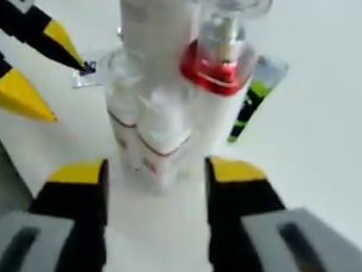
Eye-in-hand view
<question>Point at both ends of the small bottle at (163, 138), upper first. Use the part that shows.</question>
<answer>(167, 86) and (159, 191)</answer>
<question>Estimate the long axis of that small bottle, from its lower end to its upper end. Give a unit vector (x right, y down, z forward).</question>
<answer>(0.09, -0.60, -0.79)</answer>
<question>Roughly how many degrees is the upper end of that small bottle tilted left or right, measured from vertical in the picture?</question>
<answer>4° right</answer>
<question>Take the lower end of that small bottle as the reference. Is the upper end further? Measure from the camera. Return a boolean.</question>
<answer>false</answer>
